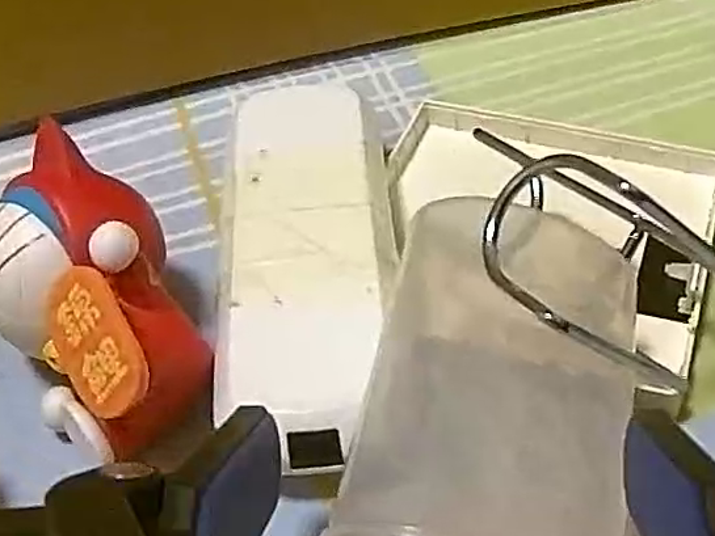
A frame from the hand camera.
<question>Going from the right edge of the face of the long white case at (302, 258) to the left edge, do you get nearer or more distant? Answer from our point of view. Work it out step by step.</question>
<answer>Normal (right, down, forward): x=-0.17, y=-0.70, z=-0.69
Result: More distant</answer>
